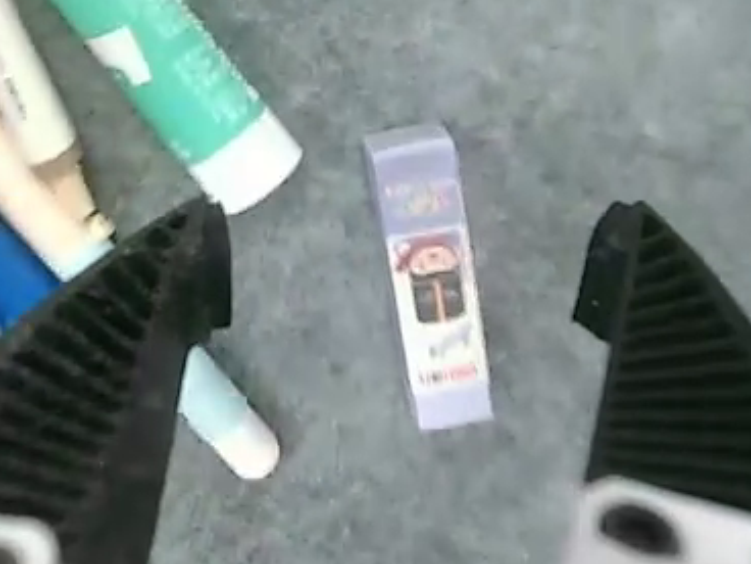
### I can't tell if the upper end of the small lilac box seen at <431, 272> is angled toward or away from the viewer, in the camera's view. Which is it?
toward

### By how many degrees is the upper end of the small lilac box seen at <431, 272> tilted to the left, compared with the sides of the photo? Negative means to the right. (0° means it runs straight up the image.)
8

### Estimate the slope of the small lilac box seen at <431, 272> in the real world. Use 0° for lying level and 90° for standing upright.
0°

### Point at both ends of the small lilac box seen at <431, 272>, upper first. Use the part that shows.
<411, 126> and <453, 427>

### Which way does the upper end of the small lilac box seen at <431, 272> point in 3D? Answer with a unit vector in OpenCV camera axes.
x=-0.13, y=-0.90, z=-0.41

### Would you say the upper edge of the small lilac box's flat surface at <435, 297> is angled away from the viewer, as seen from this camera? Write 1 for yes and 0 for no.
0

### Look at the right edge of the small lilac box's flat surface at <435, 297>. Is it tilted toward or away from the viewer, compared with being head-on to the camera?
away

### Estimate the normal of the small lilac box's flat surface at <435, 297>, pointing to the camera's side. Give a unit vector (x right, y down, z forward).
x=0.14, y=0.40, z=-0.91

